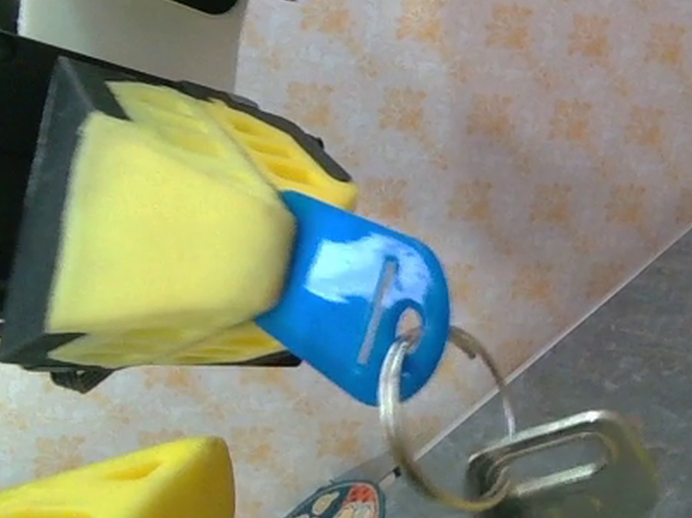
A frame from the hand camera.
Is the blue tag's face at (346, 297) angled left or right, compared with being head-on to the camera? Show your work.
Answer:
Normal (right, down, forward): x=-0.78, y=-0.13, z=-0.61
Result: Left.
